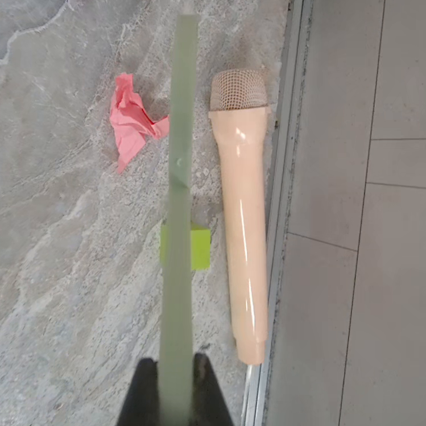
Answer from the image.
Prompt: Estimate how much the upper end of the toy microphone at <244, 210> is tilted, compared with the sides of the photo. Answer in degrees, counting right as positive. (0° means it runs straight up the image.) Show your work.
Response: Ends: upper <237, 68>; lower <251, 365>
Result: -3

